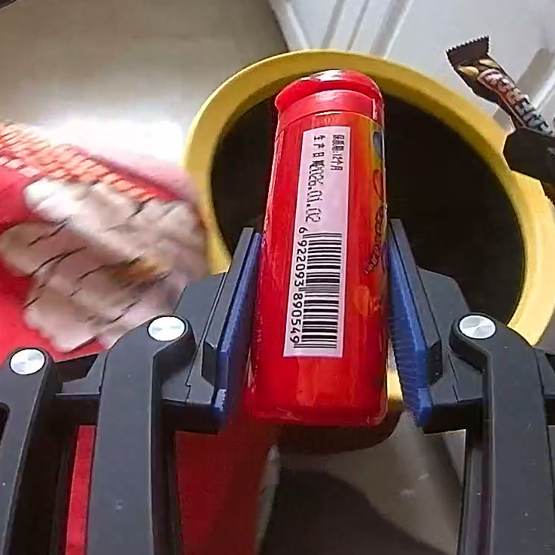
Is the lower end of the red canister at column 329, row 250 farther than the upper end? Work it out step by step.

Ends: lower column 311, row 428; upper column 344, row 70
Axis, upper to lower (right, down, forward): (-0.13, 0.95, -0.28)
Result: No.

